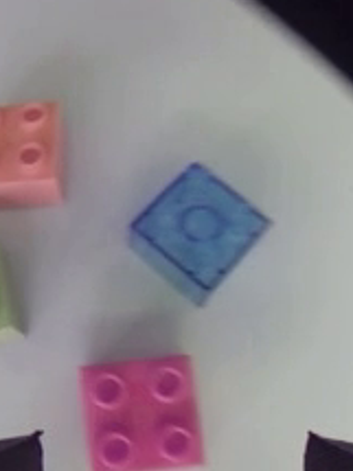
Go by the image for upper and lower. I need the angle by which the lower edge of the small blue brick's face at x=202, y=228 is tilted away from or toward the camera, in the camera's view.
22 degrees toward
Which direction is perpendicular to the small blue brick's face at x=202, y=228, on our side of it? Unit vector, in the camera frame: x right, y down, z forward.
[0.06, -0.36, -0.93]
